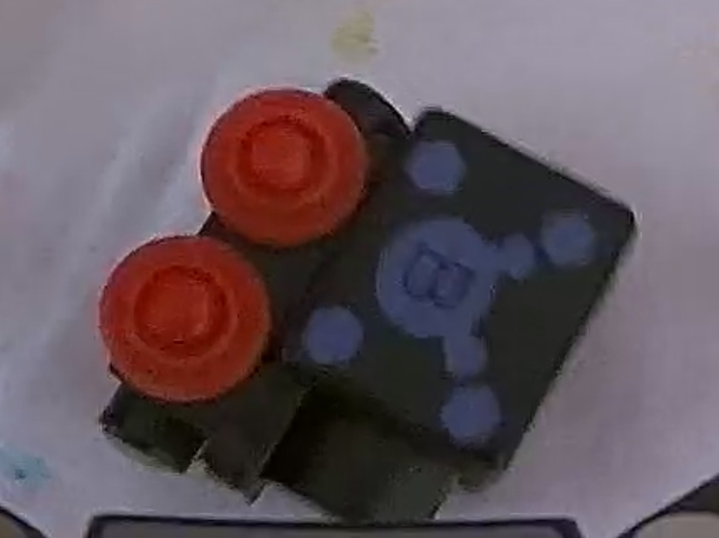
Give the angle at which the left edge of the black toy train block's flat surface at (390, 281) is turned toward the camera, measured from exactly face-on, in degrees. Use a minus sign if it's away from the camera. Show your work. Normal (right, down, forward): [0.07, -0.11, -0.99]
Result: 5
